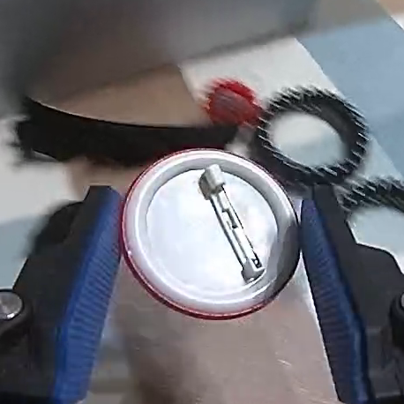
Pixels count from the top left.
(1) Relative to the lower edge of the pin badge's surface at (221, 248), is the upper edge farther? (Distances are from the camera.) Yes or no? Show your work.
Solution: Normal (right, down, forward): x=0.05, y=-0.42, z=-0.91
Result: Yes
